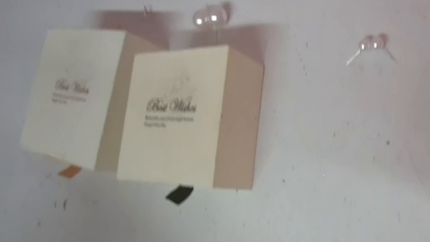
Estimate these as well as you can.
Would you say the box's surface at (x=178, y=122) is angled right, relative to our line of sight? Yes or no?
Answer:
no
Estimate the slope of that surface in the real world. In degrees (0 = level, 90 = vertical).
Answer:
1°
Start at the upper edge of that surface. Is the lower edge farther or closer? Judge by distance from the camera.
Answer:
closer
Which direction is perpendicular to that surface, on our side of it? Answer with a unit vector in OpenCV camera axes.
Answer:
[-0.67, -0.19, -0.72]
